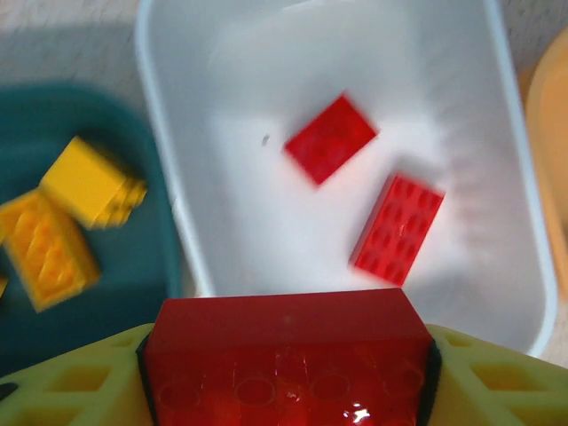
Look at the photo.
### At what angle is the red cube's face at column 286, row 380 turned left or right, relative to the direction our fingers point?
Right by 3°.

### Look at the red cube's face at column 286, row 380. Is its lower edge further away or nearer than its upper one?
Further away.

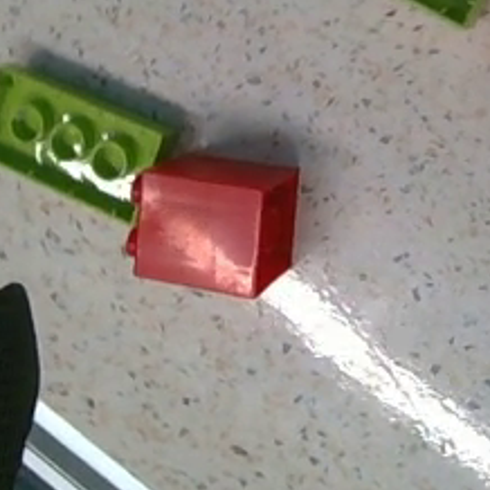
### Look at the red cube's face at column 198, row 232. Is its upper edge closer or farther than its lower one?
Closer.

